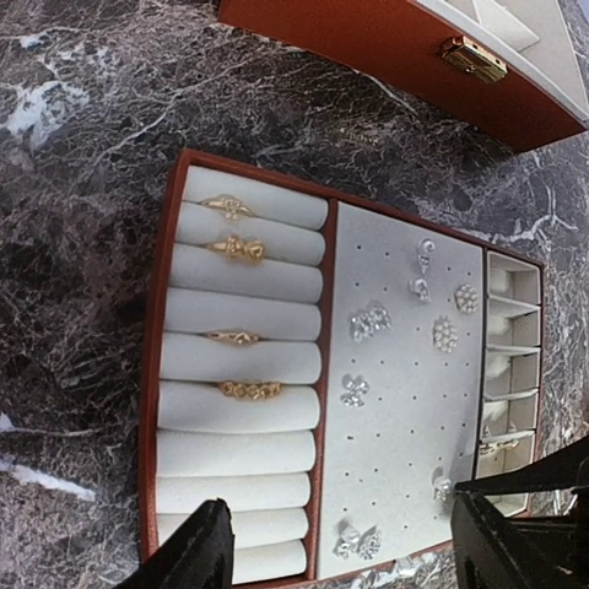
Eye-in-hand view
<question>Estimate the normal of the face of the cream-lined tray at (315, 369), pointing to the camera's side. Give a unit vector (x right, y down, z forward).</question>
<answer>(0.44, -0.10, -0.89)</answer>
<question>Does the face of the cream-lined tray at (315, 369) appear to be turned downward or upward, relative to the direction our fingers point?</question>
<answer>up</answer>
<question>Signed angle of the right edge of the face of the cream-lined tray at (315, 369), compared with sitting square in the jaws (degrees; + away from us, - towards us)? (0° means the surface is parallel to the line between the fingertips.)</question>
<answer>32</answer>
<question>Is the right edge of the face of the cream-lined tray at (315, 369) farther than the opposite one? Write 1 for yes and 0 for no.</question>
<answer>1</answer>
